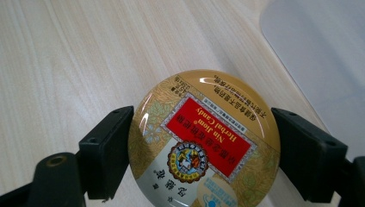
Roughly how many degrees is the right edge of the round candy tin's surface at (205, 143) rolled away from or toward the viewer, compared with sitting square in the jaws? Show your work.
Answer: Normal (right, down, forward): [-0.03, -0.13, -0.99]
Line between the fingertips: [1.00, 0.01, 0.01]
Result: Toward the viewer by 2°.
